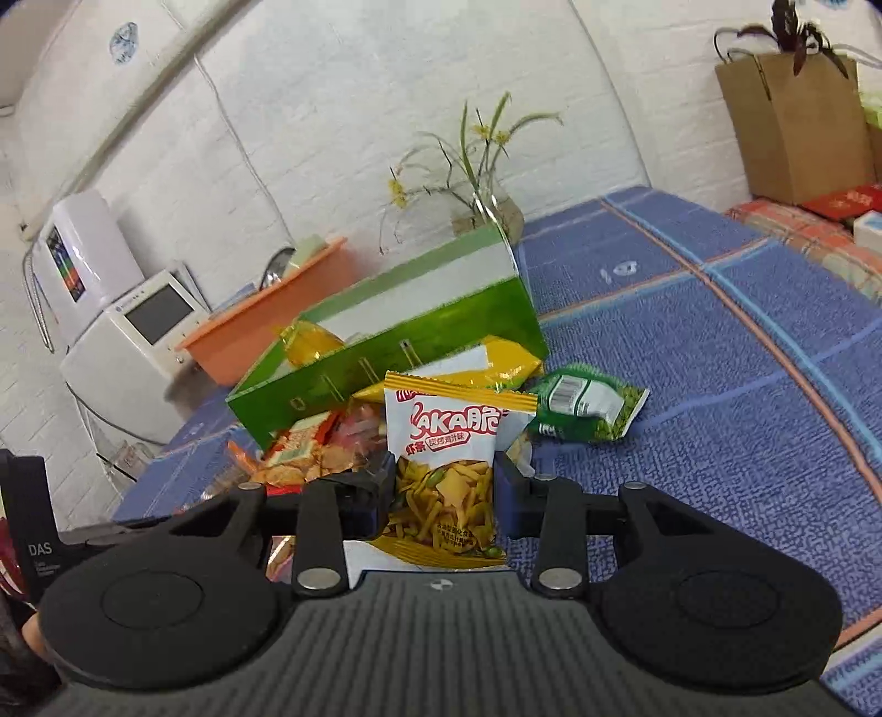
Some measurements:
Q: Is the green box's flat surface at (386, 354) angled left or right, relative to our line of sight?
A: Left.
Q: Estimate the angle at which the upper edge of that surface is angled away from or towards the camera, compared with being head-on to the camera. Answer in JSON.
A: {"direction": "towards", "degrees": 31}
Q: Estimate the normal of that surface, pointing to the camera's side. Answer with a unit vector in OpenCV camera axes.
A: [-0.08, 0.51, -0.86]
